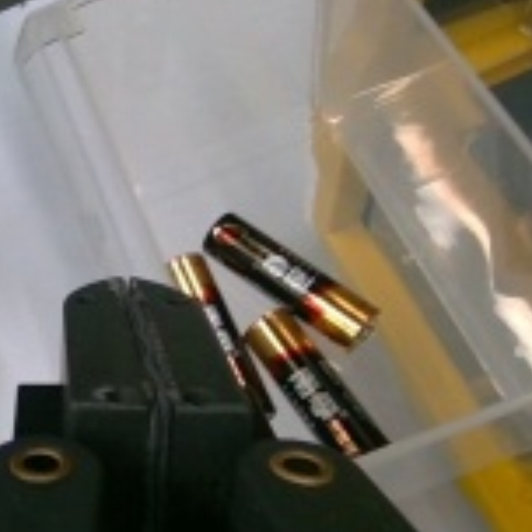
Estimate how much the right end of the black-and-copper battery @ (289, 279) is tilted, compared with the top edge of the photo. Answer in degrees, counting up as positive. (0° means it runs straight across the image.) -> -34
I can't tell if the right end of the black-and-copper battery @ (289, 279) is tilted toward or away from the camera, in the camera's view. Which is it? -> Toward
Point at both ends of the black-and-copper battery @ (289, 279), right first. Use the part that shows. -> (369, 334) and (213, 227)
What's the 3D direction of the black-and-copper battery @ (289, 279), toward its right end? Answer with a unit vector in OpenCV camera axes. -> x=0.78, y=0.56, z=-0.27
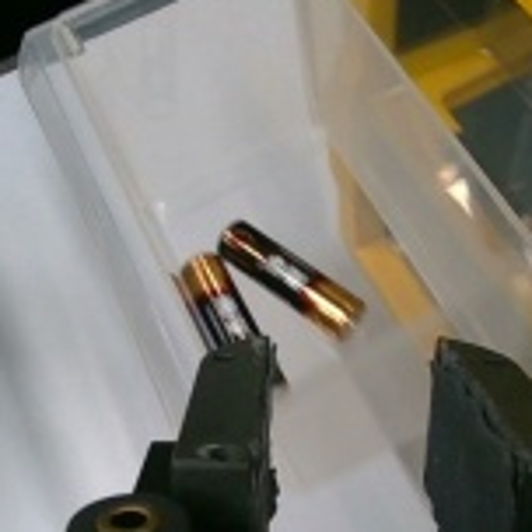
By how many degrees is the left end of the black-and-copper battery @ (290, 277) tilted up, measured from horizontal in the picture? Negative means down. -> 35
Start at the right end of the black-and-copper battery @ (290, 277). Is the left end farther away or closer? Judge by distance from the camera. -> Farther away
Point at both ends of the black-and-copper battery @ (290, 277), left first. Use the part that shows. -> (223, 230) and (356, 323)
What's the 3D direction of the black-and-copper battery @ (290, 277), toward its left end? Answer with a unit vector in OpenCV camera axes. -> x=-0.77, y=-0.53, z=0.36
